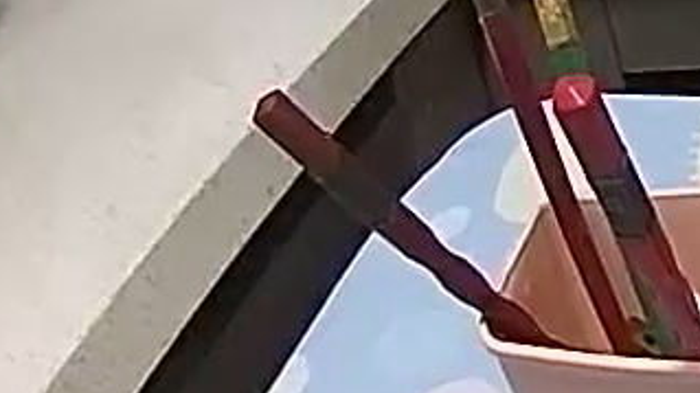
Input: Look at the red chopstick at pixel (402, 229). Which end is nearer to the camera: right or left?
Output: left
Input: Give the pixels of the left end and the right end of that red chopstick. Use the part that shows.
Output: (260, 99) and (551, 355)
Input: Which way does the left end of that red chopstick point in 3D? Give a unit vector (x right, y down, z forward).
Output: x=-0.70, y=-0.57, z=-0.43
